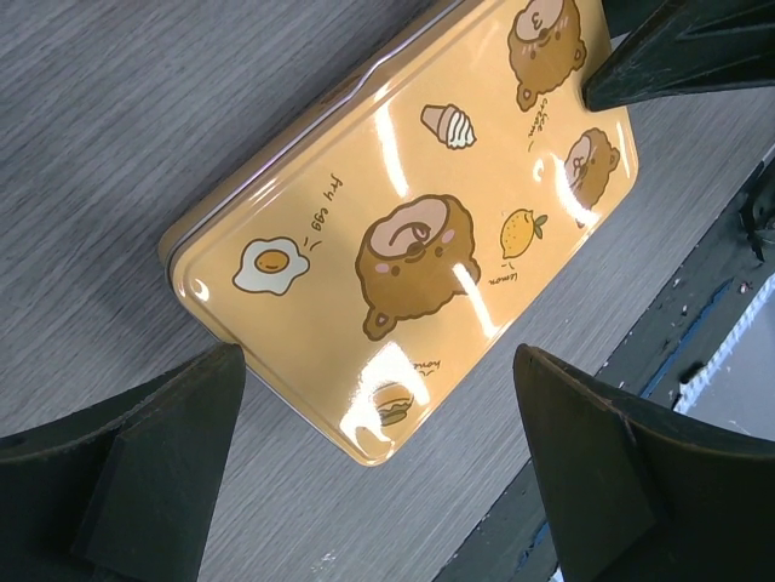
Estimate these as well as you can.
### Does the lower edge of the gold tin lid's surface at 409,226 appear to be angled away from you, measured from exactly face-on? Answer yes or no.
Yes

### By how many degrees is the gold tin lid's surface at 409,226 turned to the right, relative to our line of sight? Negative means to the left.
31

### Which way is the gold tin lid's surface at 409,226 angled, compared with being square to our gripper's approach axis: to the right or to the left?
To the right

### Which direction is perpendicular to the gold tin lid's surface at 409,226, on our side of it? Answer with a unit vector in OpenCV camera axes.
[0.46, 0.27, -0.84]

